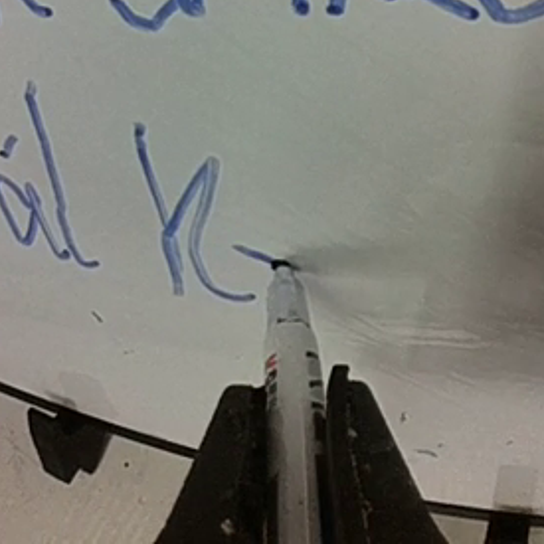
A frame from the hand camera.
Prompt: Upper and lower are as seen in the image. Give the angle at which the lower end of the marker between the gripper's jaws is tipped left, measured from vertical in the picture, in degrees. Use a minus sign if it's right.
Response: -3

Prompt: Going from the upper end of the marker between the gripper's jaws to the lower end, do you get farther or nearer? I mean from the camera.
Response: nearer

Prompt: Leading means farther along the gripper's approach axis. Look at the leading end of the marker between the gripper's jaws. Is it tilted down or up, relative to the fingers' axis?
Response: down

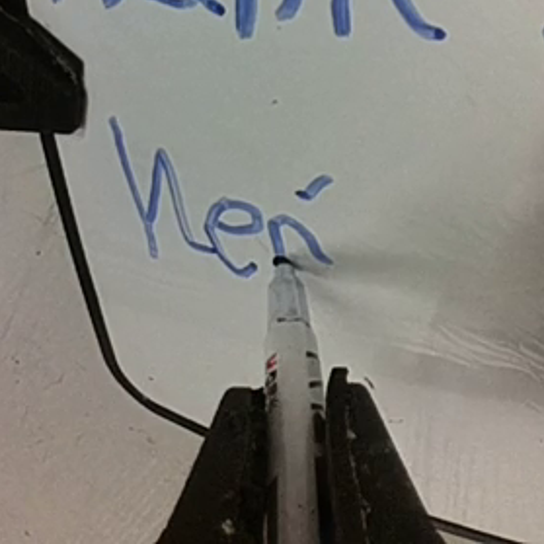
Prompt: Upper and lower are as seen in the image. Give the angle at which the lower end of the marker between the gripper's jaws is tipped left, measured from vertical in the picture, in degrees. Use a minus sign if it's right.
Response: -2

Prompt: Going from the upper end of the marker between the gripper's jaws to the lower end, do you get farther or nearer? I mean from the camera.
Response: nearer

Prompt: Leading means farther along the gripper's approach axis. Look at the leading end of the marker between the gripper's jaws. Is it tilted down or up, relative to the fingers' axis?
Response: down

